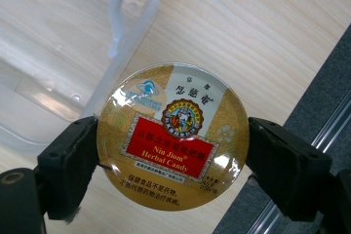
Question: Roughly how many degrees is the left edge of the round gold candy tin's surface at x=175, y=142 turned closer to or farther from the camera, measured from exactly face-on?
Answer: closer to the camera by 7 deg

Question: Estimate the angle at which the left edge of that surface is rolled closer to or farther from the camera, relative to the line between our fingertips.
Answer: closer to the camera by 1 deg

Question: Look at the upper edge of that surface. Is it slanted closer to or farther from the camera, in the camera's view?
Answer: closer to the camera

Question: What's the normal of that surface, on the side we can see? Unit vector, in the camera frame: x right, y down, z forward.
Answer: [0.12, 0.16, -0.98]

